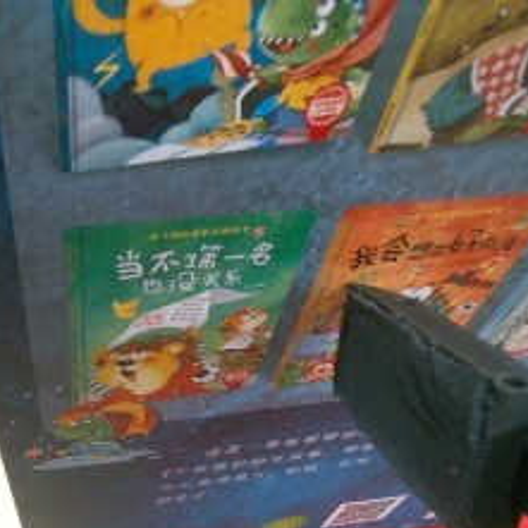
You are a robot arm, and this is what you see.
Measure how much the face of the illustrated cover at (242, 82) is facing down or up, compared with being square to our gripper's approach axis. 26 degrees down
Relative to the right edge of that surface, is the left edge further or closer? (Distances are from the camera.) Closer
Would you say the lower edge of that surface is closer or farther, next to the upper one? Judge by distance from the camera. Farther
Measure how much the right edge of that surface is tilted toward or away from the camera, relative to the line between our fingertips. 8 degrees away from the camera
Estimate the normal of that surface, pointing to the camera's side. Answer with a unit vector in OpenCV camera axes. (0.35, 0.66, -0.66)
